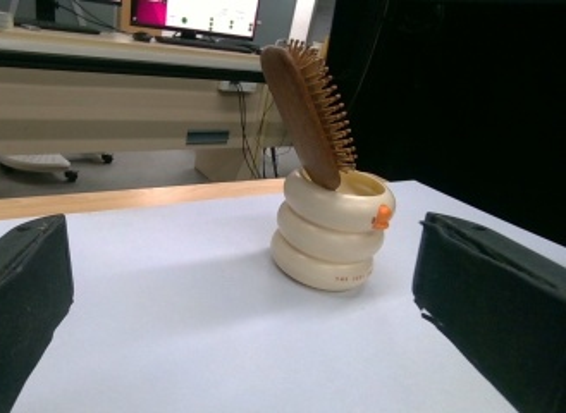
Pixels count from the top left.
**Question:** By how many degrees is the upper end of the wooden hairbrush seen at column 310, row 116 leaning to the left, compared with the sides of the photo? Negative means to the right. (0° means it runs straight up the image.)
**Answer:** 21

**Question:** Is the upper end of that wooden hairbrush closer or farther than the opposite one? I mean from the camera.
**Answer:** closer

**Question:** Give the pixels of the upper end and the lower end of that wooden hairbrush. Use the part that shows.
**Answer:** column 280, row 40 and column 338, row 188

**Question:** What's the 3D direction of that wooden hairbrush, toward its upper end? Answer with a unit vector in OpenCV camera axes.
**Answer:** x=-0.37, y=-0.82, z=-0.45

